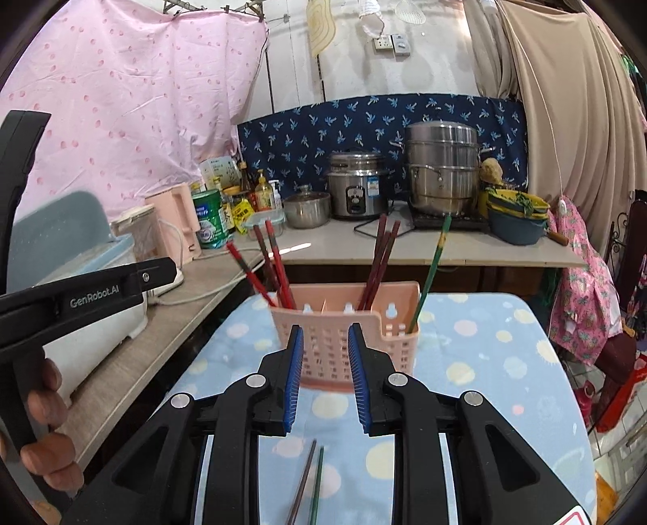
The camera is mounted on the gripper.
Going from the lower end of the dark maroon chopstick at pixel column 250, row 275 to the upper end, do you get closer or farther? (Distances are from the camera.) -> Closer
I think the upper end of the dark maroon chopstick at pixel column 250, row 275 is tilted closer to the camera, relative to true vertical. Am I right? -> Yes
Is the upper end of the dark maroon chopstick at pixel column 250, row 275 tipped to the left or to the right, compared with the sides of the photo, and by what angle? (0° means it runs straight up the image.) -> Left by 36 degrees
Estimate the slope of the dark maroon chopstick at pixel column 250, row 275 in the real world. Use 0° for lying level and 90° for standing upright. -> 71 degrees
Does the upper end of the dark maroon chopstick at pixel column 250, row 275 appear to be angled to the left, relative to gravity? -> Yes
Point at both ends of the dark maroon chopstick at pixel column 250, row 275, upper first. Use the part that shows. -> column 227, row 242 and column 274, row 307
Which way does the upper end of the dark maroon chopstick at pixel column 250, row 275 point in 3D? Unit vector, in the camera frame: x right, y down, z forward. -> [-0.34, -0.72, -0.61]
